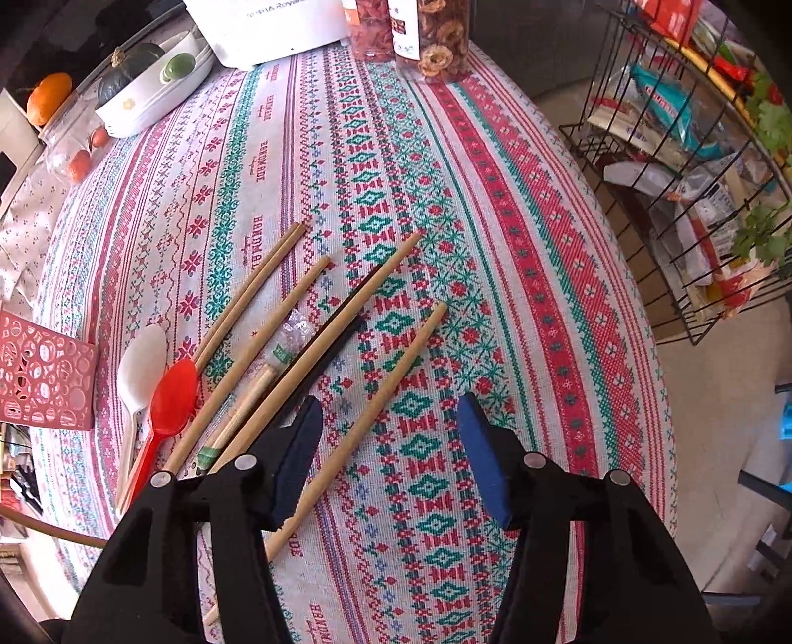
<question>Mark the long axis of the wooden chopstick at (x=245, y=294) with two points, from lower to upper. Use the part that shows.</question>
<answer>(x=194, y=369) and (x=303, y=224)</answer>
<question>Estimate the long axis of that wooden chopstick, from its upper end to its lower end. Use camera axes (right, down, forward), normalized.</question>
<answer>x=-0.60, y=0.78, z=-0.16</answer>
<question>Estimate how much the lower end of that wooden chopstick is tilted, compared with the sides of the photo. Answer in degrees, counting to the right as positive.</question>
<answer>-37</answer>
